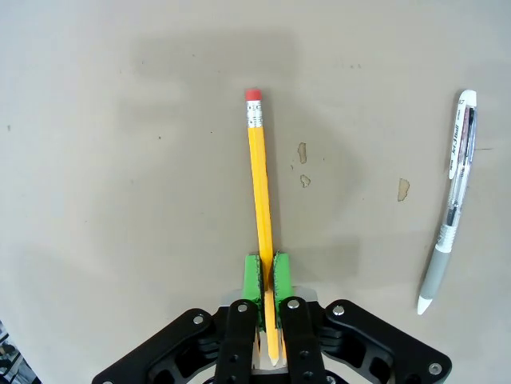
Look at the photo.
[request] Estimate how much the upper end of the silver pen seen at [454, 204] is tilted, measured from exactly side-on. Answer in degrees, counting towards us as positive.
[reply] 17
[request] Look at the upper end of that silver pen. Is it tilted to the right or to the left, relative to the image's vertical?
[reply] to the right
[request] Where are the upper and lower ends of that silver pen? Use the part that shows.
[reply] [467, 89] and [420, 314]
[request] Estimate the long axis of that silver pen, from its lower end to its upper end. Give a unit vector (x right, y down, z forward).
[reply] (0.01, -0.96, -0.29)
